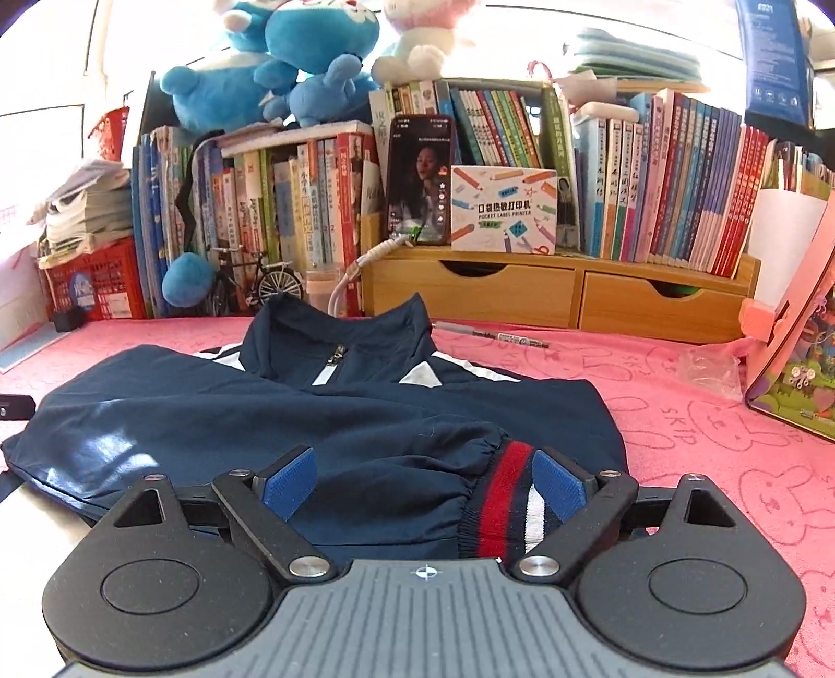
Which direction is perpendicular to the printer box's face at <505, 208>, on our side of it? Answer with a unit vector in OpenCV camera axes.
(-0.13, 0.37, -0.92)
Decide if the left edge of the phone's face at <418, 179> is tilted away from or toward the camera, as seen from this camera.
Away
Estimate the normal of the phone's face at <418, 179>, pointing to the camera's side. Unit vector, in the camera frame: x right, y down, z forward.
(-0.17, 0.21, -0.96)
